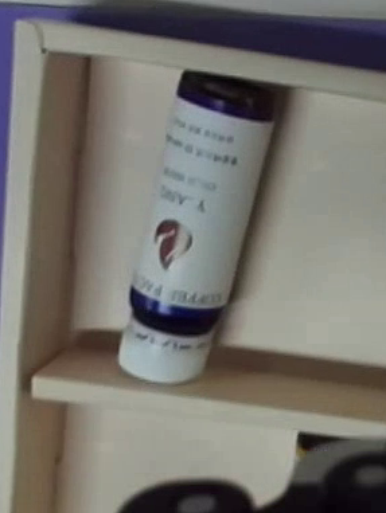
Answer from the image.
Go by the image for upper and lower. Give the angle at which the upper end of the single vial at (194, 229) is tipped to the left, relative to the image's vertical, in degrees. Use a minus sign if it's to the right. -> -14
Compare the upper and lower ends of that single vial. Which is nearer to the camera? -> The upper end
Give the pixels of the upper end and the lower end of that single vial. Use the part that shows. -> (231, 76) and (157, 383)
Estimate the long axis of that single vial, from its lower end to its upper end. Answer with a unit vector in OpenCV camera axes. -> x=0.22, y=-0.93, z=-0.30
